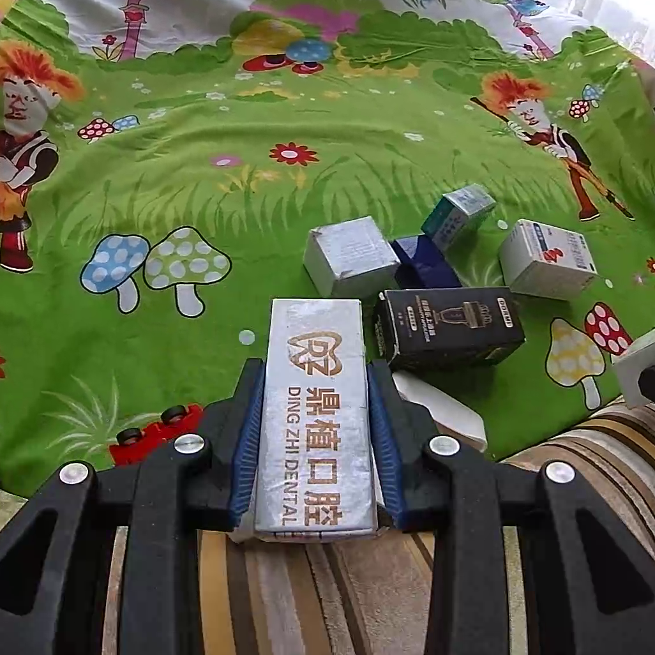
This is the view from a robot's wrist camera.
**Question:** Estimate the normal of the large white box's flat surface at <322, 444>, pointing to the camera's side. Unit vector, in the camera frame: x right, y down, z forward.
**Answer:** [0.02, -0.55, -0.83]

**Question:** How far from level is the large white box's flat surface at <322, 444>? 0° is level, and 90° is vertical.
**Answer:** 10°

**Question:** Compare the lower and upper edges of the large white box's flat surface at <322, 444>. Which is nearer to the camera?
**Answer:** The lower edge

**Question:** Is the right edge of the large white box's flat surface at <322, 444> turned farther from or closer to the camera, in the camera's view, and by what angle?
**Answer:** 1° farther from the camera

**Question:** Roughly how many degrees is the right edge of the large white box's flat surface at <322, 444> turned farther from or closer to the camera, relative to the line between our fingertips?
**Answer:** 1° closer to the camera

